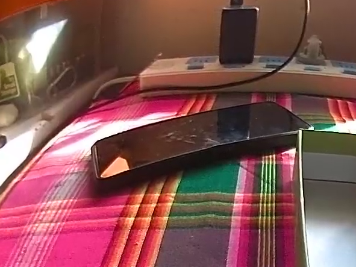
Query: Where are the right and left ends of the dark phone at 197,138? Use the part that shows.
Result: 308,119 and 91,169
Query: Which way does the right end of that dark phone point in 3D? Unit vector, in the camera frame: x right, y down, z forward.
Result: [0.96, -0.19, 0.21]
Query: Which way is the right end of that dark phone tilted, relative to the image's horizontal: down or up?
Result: up
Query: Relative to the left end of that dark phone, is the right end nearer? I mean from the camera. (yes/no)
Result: no
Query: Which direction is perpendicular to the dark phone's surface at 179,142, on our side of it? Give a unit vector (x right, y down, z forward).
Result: [-0.10, -0.91, -0.40]
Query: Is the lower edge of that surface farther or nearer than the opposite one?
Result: nearer
